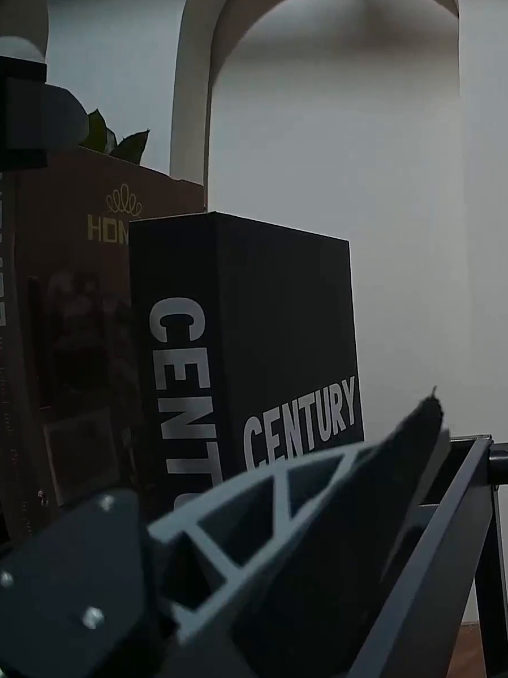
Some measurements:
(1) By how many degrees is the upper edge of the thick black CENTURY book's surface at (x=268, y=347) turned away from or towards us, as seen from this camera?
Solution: 5° away.
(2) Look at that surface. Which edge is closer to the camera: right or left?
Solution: Left.
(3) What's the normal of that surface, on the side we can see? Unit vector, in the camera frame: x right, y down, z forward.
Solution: (0.87, -0.05, -0.50)
